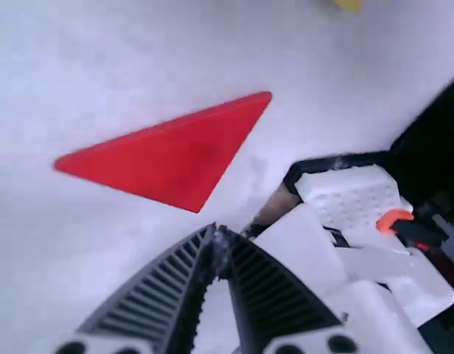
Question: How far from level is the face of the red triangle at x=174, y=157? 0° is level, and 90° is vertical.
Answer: 1 deg.

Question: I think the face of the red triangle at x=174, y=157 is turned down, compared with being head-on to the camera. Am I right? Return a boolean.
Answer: True

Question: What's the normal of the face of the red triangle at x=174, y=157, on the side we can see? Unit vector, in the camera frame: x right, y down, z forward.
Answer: (0.23, 0.62, -0.75)

